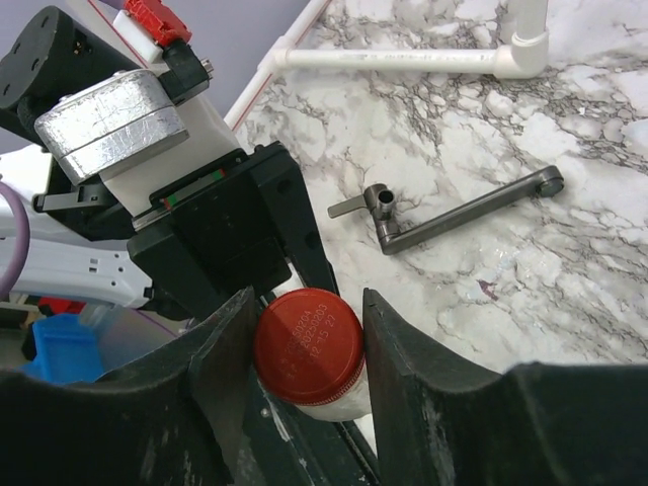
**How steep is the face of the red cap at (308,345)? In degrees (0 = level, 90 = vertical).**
29 degrees.

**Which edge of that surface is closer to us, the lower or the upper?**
Lower.

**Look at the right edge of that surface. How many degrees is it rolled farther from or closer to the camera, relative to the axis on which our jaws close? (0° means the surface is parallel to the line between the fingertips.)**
6 degrees closer.

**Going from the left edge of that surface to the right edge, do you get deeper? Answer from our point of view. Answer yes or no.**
No.

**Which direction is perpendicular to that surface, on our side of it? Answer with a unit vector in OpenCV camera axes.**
[-0.12, -0.40, -0.91]

